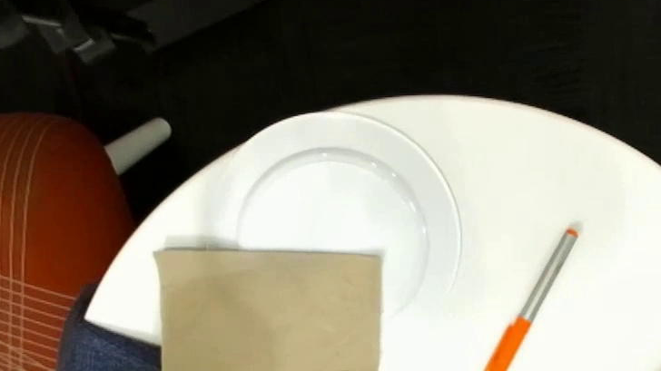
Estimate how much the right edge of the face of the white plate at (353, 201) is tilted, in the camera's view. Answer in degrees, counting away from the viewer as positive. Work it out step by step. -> Normal (right, down, forward): x=-0.09, y=0.13, z=-0.99
Result: -3
